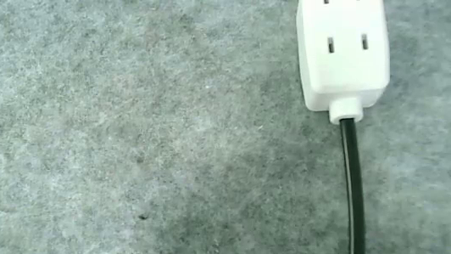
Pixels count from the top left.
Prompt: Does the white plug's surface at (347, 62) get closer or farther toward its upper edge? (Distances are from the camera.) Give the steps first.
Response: Normal (right, down, forward): x=-0.09, y=-0.30, z=-0.95
Result: farther

